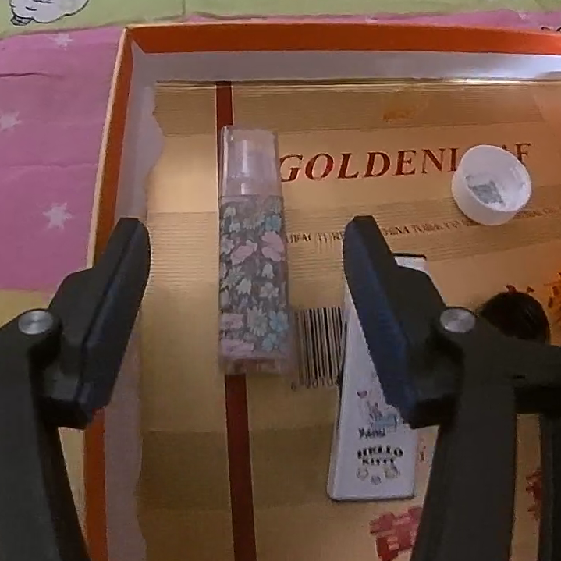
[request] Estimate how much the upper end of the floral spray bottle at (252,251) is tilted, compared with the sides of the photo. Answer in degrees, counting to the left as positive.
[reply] 2
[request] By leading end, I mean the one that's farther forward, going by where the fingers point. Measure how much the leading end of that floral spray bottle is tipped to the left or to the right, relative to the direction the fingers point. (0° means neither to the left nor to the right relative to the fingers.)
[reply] 2° to the left
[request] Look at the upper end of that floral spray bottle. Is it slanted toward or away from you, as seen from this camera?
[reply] Away from me
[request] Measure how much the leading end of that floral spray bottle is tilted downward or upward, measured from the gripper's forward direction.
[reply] 31° upward
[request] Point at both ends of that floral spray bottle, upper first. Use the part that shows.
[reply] (248,127) and (257,375)
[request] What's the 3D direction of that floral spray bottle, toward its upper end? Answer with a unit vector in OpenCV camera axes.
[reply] (-0.06, -0.92, 0.38)
